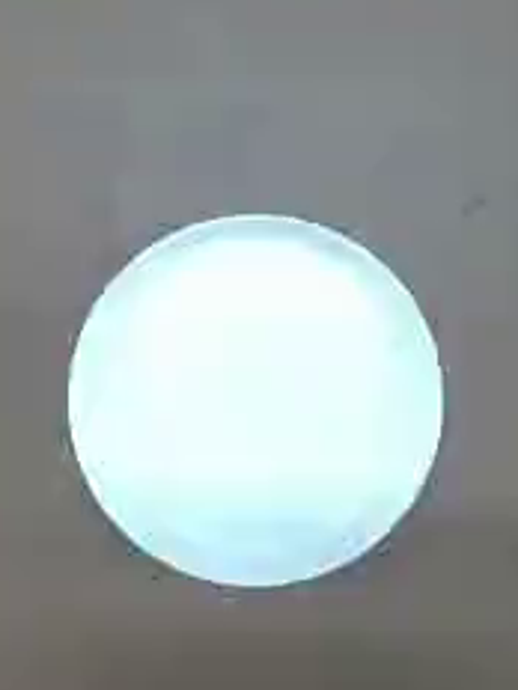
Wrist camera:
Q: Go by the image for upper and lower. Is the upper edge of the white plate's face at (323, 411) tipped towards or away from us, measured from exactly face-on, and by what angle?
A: Towards by 7 deg.
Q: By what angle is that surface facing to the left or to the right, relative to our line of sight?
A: Right by 6 deg.
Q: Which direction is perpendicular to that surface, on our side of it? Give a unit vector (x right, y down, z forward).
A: [0.04, 0.06, -1.00]
